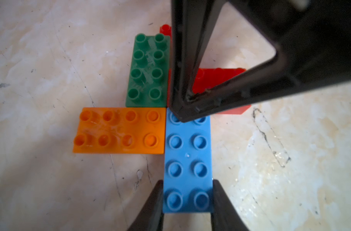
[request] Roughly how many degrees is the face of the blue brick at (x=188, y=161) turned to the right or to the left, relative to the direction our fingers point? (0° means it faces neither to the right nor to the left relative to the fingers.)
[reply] to the right by 1°
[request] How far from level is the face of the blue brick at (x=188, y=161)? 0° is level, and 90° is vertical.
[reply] 2°
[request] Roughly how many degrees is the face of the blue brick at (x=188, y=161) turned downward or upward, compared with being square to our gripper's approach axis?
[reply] upward by 45°
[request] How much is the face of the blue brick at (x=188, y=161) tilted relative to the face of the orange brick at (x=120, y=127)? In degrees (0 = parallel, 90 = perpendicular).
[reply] 4°
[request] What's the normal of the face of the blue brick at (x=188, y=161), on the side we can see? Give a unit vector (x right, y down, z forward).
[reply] x=-0.07, y=-0.30, z=-0.95
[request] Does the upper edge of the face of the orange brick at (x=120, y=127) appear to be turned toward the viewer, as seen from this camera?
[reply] no
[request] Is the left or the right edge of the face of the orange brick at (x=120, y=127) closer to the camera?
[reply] the right edge
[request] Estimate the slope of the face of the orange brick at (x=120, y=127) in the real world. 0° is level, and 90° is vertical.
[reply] 2°
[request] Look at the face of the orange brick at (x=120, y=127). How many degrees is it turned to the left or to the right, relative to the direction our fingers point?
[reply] to the left by 1°
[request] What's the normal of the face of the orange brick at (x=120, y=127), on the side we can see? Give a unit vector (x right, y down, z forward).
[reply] x=-0.10, y=-0.25, z=-0.96
